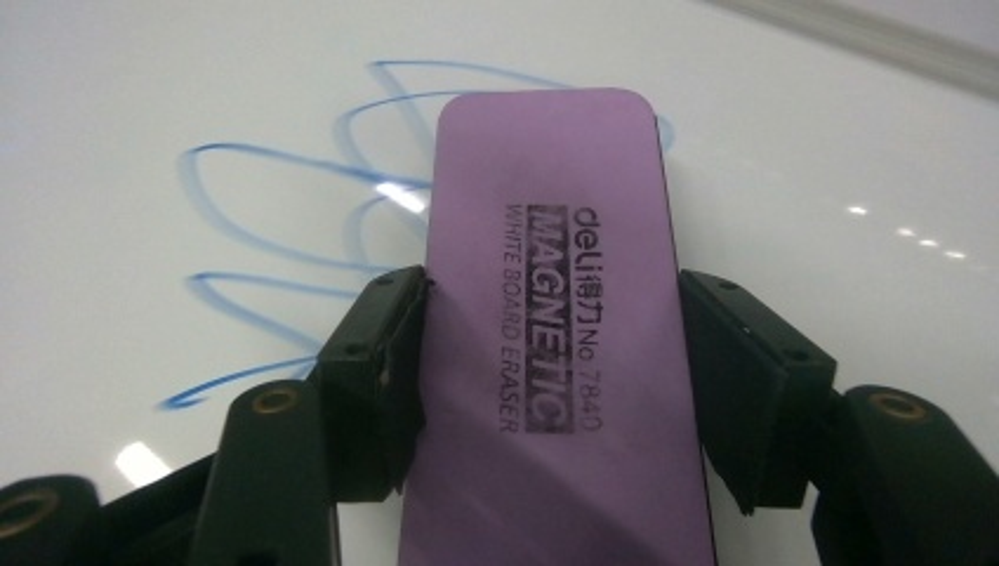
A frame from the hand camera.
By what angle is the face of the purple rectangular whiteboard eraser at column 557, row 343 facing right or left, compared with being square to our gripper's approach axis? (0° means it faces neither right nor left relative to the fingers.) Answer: 5° left
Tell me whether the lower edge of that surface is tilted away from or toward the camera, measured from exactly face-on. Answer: Toward
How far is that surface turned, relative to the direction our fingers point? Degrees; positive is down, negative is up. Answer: -39
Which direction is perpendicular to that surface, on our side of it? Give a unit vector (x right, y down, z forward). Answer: (-0.06, -0.35, -0.93)
